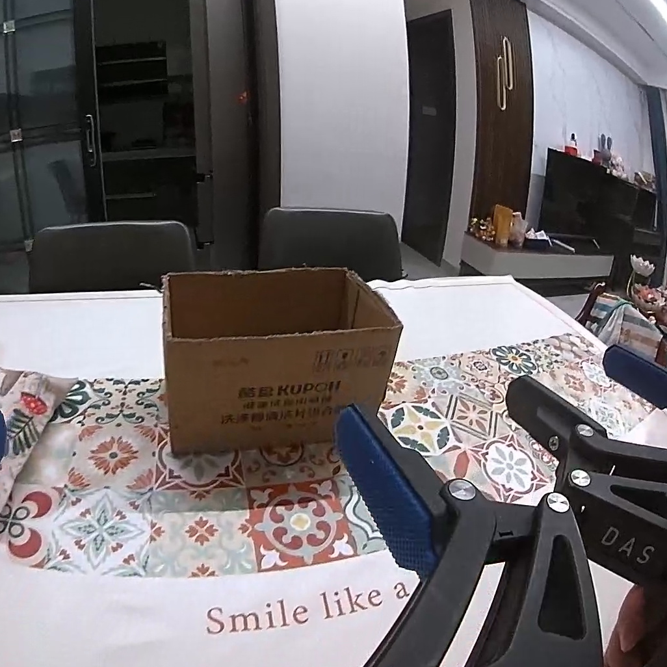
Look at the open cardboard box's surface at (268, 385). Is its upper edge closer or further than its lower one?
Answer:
Closer
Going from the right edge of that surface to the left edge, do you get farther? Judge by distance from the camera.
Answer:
No
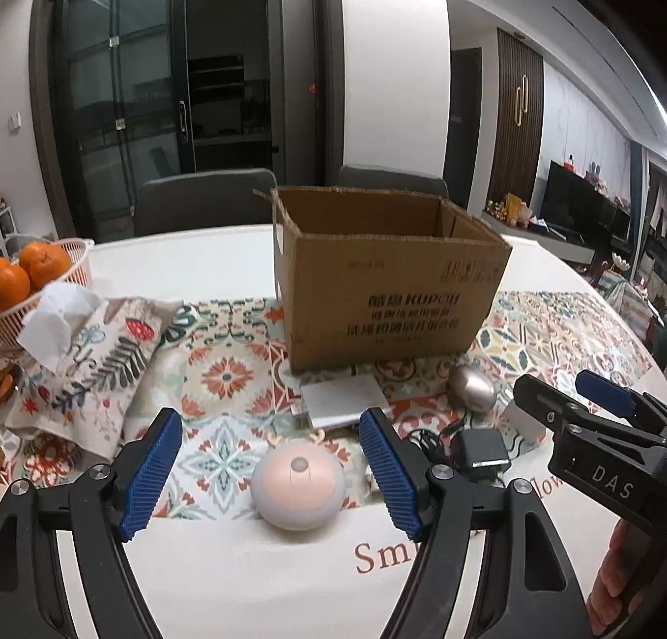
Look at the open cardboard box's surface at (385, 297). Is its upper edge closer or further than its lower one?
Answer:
Closer
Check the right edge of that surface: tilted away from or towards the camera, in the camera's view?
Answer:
Away
